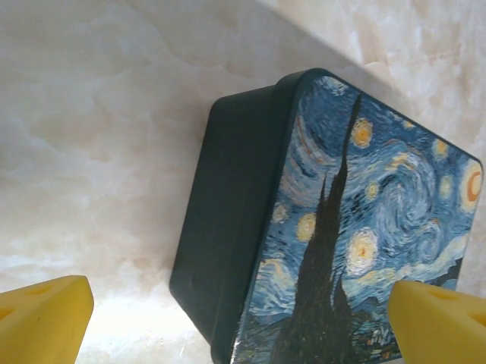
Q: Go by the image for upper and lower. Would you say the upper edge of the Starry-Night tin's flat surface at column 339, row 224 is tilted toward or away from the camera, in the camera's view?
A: Toward the camera.
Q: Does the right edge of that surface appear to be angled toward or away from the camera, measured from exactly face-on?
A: Away from the camera.
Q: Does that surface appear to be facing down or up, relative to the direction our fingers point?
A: Up.
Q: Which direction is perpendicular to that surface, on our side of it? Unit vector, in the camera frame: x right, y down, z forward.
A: x=0.52, y=0.13, z=-0.84
